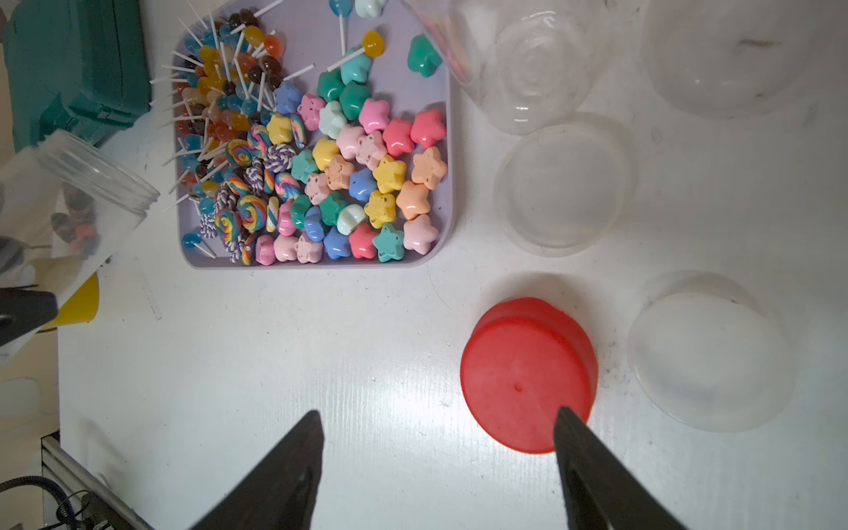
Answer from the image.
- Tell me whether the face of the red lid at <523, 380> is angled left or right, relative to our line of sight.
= left
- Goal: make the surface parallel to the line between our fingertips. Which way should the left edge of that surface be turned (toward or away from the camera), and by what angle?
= turn it toward the camera by 24 degrees
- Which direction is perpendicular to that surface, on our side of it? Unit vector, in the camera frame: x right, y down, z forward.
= x=-0.44, y=0.07, z=-0.90
